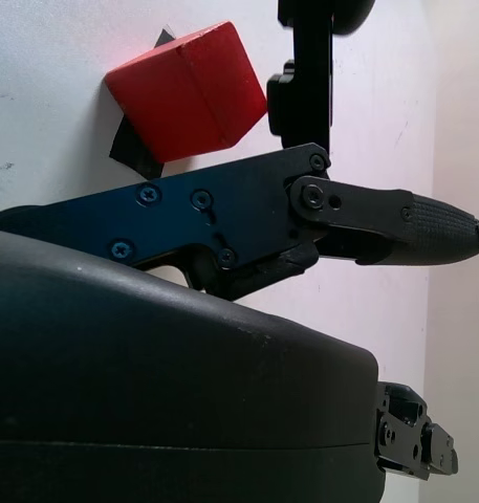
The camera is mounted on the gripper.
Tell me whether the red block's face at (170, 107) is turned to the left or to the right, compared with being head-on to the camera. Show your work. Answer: Normal (right, down, forward): (-0.46, 0.67, -0.58)
Result: to the left
